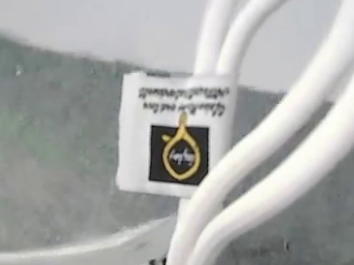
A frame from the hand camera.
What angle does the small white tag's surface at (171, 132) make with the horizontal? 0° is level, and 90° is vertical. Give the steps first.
Normal (right, down, forward): [-0.34, 0.02, -0.94]
Up: [-0.21, -0.69, -0.69]
Result: 45 degrees.
